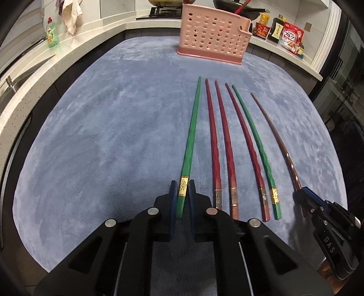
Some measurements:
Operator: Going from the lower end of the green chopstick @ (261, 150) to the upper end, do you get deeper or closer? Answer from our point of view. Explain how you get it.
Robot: Ends: upper (232, 85); lower (278, 219)
Axis, lower to upper (right, down, forward): (-0.05, -0.85, 0.52)
Result: Deeper.
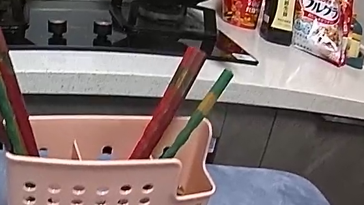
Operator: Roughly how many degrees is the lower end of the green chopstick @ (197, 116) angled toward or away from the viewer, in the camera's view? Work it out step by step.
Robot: Ends: lower (163, 161); upper (230, 70)
Axis, upper to lower (right, down, forward): (-0.60, 0.79, 0.13)
Result: 8° away.
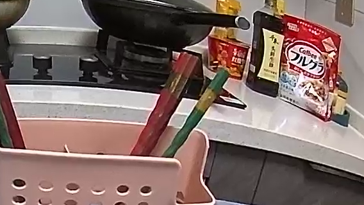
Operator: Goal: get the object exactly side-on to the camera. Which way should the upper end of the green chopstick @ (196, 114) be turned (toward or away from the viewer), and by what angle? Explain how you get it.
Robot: Ends: upper (226, 69); lower (165, 159)
Axis, lower to upper (right, down, forward): (0.59, -0.81, 0.00)
Result: 0°.
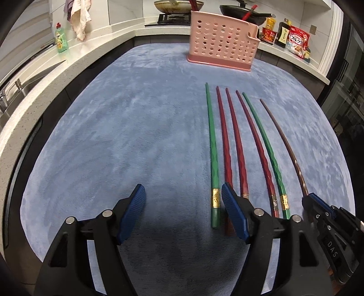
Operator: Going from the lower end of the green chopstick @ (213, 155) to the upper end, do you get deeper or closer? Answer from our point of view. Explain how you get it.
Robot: Ends: upper (206, 82); lower (215, 228)
Axis, lower to upper (right, down, forward): (0.07, -0.82, 0.57)
Result: Deeper.
